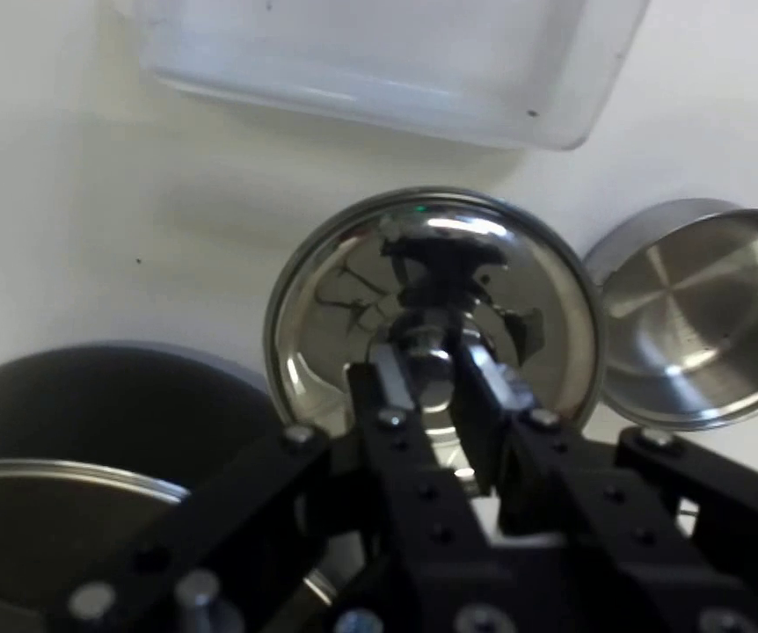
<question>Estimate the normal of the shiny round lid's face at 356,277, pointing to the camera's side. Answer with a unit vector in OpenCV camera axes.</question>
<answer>[-0.01, 0.33, -0.94]</answer>
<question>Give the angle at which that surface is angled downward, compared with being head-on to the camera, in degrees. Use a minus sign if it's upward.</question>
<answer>16</answer>
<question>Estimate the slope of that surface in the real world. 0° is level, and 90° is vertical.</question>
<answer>8 degrees.</answer>
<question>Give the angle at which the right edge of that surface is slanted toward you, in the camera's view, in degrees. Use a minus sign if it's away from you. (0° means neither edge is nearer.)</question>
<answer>2</answer>
